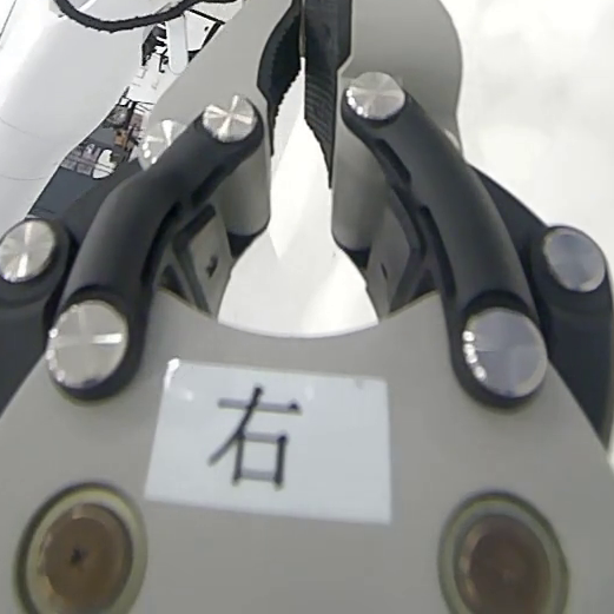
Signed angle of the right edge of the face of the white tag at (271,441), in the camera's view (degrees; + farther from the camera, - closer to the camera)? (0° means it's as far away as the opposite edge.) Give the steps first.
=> Normal (right, down, forward): (0.07, -0.25, -0.97)
Result: 1
